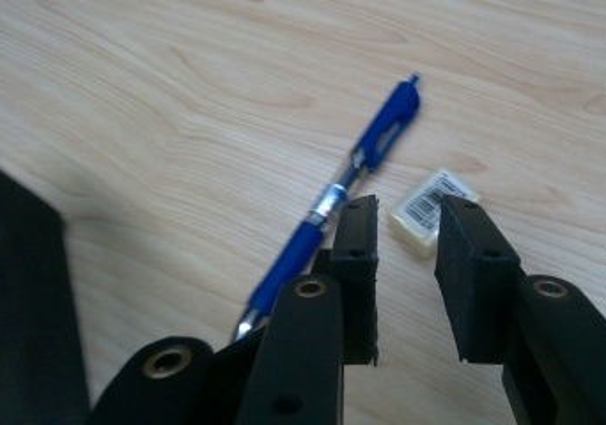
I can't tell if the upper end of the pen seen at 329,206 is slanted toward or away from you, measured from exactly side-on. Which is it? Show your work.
Ends: upper 421,79; lower 233,338
Axis, lower to upper (right, down, forward): (0.57, -0.77, 0.28)
Result: Away from me.

